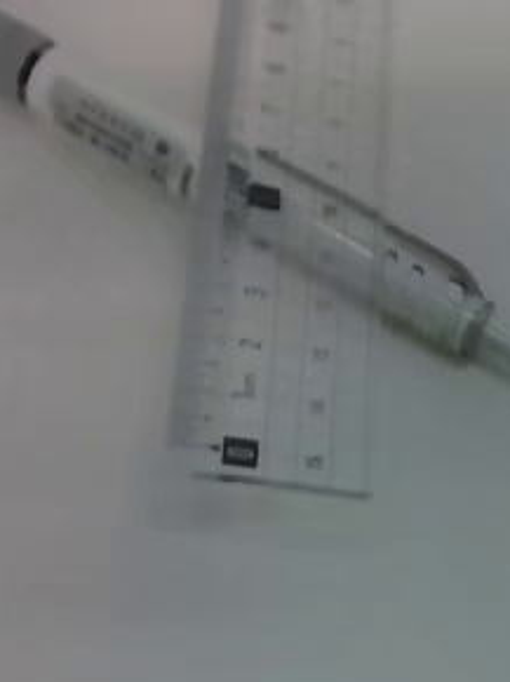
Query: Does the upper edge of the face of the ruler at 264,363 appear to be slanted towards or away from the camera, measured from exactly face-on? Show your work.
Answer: Normal (right, down, forward): [0.09, -0.65, -0.75]
Result: Away from the camera.
